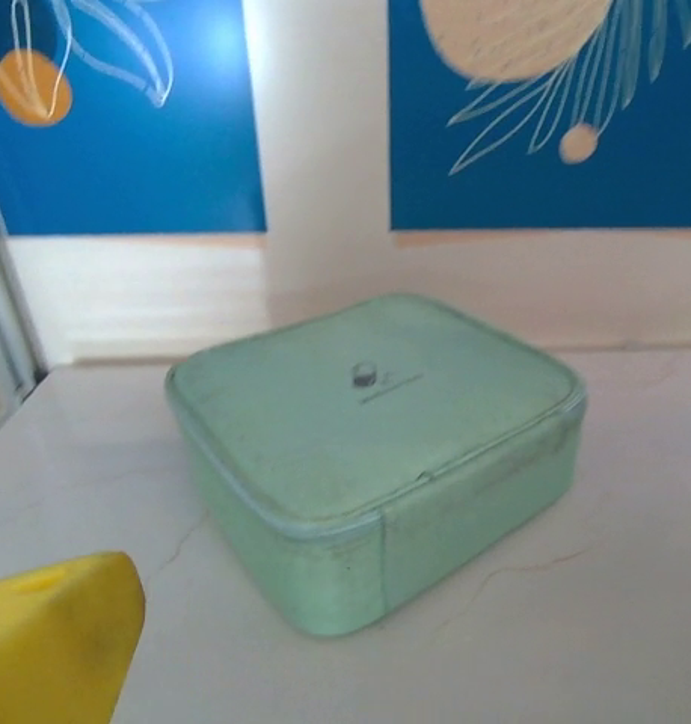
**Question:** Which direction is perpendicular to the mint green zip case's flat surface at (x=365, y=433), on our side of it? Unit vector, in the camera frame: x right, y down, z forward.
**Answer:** (-0.04, -0.86, -0.51)

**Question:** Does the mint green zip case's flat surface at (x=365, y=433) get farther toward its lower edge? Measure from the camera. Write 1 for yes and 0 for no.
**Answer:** 0

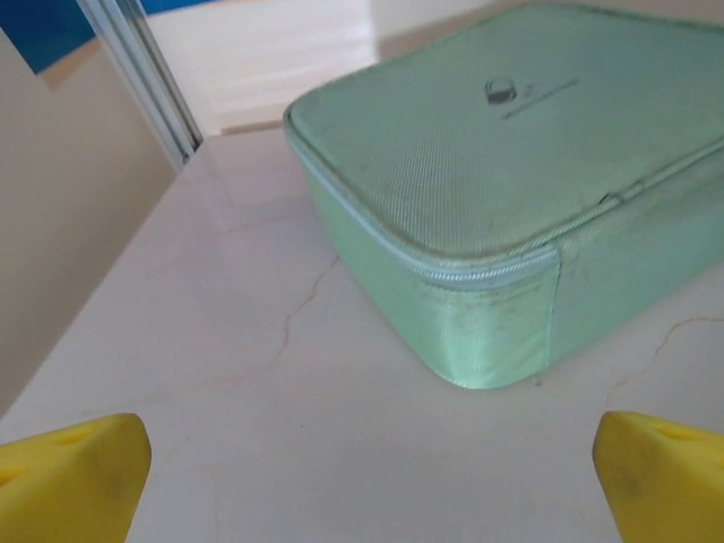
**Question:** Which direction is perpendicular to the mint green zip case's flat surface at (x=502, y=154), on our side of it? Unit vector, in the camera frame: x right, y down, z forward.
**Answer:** (-0.19, -0.69, -0.70)

